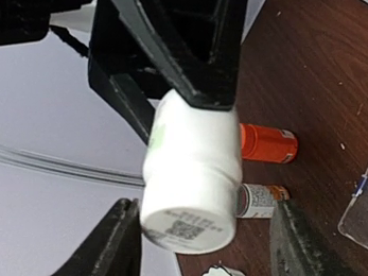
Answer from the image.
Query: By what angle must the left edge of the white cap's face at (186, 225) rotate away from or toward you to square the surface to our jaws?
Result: turn it 1° toward me
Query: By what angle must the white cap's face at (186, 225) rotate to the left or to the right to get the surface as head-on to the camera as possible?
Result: turn it 6° to the right
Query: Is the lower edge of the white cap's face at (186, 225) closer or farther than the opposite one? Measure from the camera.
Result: farther
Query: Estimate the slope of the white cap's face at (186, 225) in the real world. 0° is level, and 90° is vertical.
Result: 73°
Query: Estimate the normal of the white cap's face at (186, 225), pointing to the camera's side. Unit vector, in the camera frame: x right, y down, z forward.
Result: [-0.07, 0.66, -0.75]
